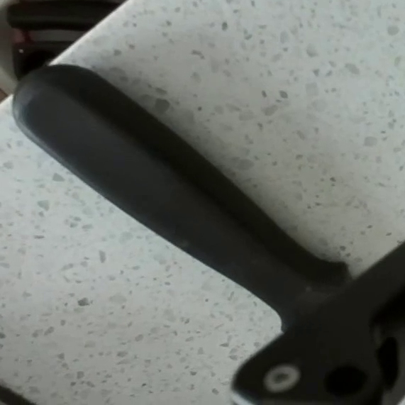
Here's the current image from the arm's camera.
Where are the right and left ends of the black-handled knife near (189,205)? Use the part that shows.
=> (323,311) and (27,76)
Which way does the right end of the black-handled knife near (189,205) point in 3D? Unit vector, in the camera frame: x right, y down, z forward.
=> [0.74, 0.66, 0.14]
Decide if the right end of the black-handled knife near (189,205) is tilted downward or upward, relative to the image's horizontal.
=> Down
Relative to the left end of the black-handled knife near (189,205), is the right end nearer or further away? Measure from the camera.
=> Further away
